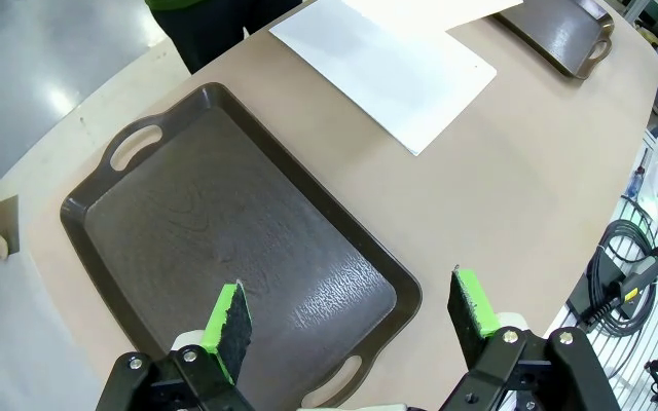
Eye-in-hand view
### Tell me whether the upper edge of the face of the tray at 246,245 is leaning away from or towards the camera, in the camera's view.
away

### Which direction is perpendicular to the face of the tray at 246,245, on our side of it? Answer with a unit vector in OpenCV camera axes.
x=0.04, y=-0.29, z=-0.95

